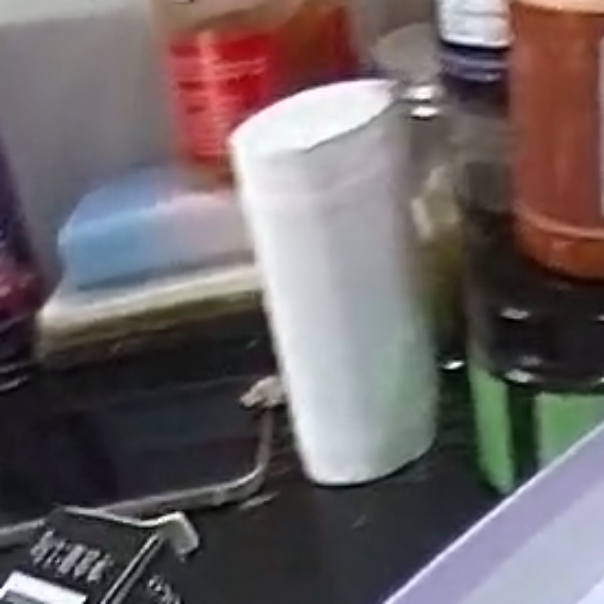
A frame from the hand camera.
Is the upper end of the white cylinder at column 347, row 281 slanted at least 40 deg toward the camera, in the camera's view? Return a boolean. False
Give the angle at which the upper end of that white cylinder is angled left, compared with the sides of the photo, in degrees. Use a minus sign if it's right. 10
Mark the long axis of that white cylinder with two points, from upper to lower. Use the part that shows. column 314, row 86 and column 381, row 478
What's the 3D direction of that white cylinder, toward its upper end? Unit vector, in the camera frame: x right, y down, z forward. [-0.18, -0.86, -0.48]
